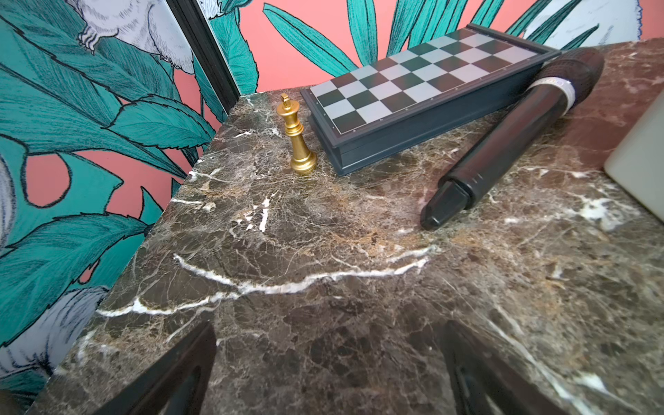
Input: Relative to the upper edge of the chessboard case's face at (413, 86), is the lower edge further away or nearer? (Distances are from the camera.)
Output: nearer
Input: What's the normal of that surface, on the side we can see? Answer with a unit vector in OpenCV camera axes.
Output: (-0.18, -0.61, -0.77)
